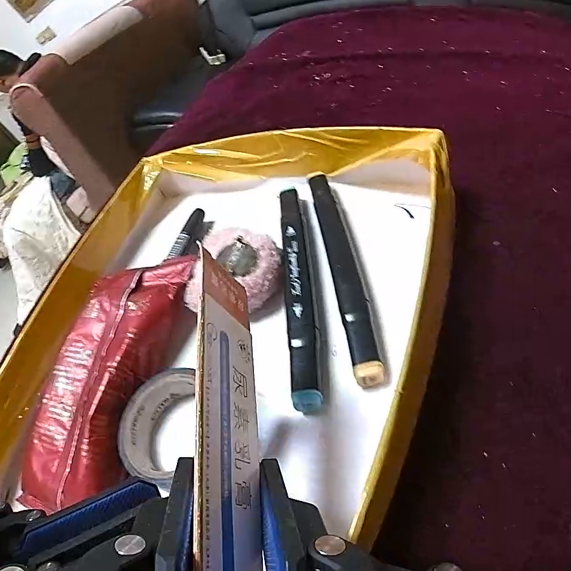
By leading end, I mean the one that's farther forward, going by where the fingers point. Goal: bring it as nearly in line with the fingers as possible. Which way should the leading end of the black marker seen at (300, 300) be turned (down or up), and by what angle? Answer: turn it down by 48°
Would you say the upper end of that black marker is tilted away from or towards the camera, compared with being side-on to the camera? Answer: away from the camera
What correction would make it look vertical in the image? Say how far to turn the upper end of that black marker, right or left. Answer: turn it right by 4°
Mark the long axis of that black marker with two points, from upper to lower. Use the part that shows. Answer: (289, 188) and (306, 413)
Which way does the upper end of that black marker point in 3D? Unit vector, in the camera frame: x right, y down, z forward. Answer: [-0.04, -0.77, 0.63]
